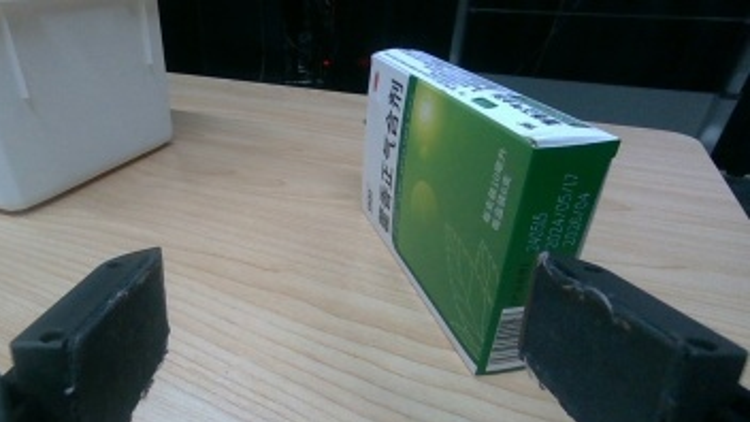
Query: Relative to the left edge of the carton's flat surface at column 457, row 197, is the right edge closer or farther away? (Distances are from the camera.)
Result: closer
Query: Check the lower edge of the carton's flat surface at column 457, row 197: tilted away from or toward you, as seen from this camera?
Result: away from me
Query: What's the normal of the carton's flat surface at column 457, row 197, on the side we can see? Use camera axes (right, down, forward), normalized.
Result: [-0.94, 0.10, -0.34]
